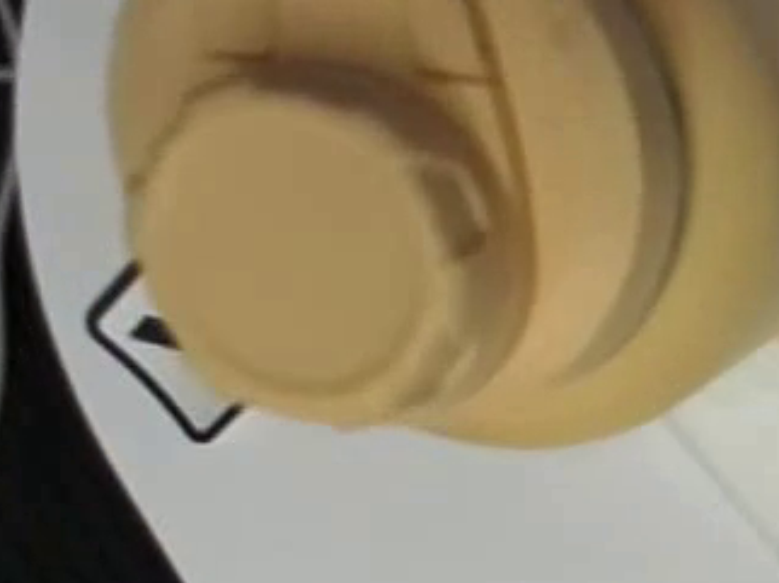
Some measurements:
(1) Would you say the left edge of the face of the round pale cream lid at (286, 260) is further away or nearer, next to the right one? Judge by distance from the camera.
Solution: further away
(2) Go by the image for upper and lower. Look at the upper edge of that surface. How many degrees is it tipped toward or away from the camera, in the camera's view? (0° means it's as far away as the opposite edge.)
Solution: 6° toward
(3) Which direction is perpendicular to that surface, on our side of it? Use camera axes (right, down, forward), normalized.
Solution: [-0.34, 0.10, -0.94]
